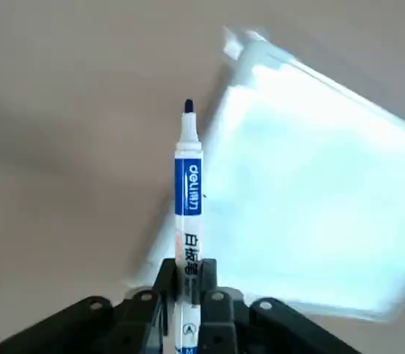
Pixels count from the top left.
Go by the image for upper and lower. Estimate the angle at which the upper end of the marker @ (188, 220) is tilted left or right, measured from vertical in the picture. 0 deg
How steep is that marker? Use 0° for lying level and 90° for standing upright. 25 deg
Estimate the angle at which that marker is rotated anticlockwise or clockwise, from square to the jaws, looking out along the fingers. clockwise by 1 deg
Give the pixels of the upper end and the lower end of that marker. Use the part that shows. (189, 99) and (187, 353)
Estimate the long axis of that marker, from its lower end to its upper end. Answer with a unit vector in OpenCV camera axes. (0.01, -1.00, -0.02)
